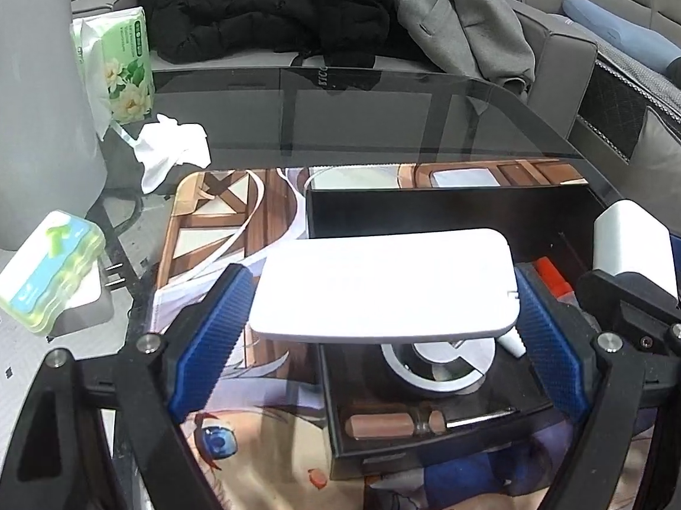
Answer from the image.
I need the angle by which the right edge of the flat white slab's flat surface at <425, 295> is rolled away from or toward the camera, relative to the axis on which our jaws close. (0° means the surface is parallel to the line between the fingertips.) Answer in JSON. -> {"direction": "toward", "degrees": 5}
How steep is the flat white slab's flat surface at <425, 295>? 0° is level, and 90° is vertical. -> 13 degrees
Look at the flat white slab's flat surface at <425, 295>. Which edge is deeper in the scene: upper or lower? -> the upper edge
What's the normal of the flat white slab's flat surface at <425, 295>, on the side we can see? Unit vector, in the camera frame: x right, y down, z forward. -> [-0.15, -0.59, -0.79]
